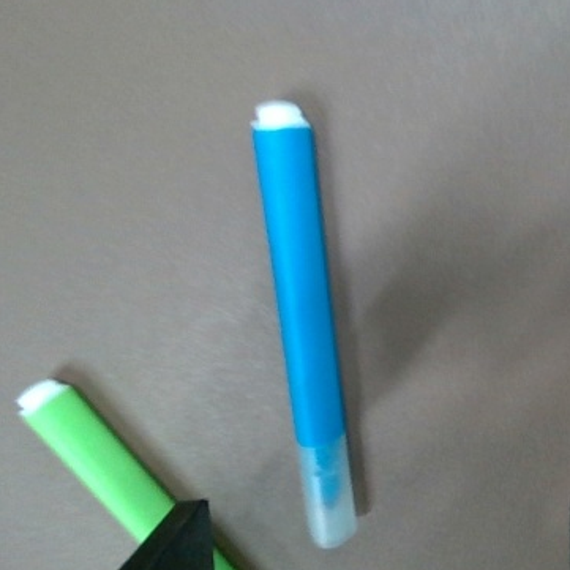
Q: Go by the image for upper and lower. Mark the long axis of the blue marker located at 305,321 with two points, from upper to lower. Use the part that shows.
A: 279,101 and 333,547
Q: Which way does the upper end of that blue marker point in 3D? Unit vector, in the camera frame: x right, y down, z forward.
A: [-0.12, -0.96, -0.24]
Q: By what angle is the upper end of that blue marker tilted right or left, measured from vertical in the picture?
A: left by 7 degrees
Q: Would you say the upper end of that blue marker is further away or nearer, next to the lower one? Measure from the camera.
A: nearer
